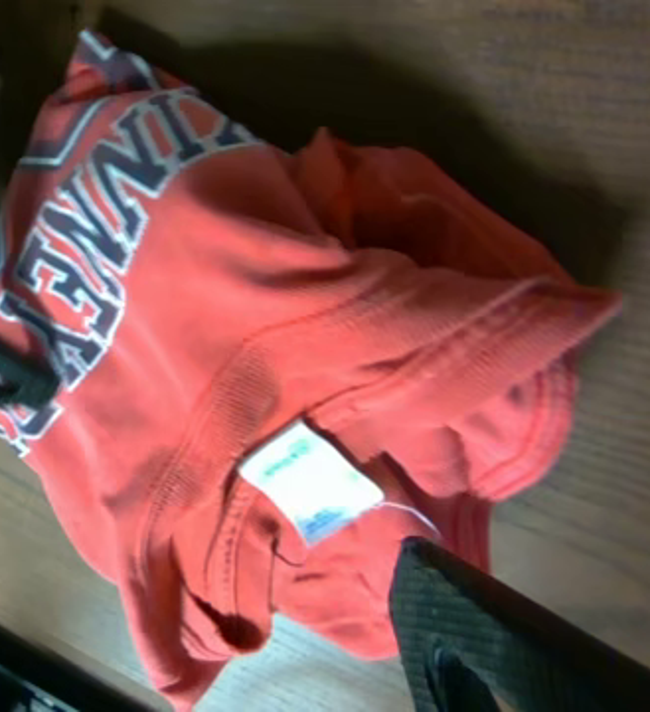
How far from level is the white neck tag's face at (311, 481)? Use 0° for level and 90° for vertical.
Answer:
7°
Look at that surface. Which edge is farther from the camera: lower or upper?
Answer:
the lower edge
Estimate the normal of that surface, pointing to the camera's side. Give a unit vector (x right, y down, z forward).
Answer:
x=-0.07, y=0.34, z=-0.94
